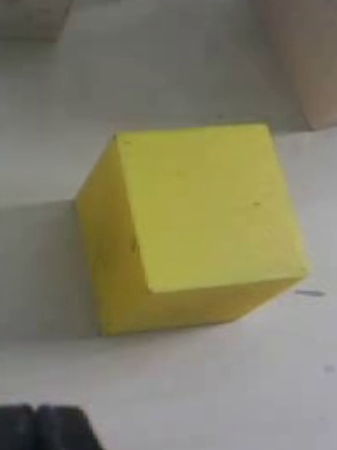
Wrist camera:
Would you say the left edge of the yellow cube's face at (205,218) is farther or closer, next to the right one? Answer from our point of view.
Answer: closer
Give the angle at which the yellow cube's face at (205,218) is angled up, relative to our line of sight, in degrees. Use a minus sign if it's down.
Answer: 23
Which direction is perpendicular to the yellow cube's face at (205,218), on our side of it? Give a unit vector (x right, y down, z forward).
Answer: (0.32, -0.37, -0.88)
